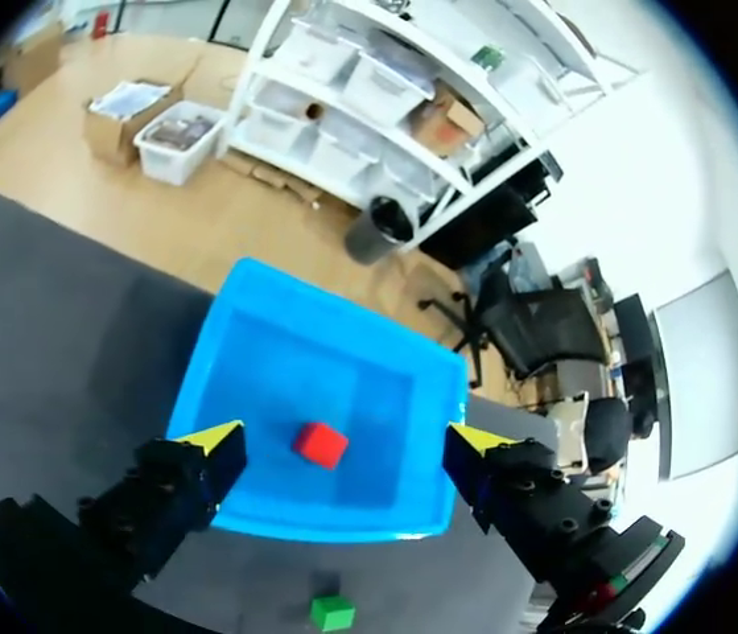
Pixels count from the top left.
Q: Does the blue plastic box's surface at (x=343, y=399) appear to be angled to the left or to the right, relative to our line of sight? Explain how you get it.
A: Normal (right, down, forward): x=0.56, y=-0.31, z=-0.77
Result: To the right
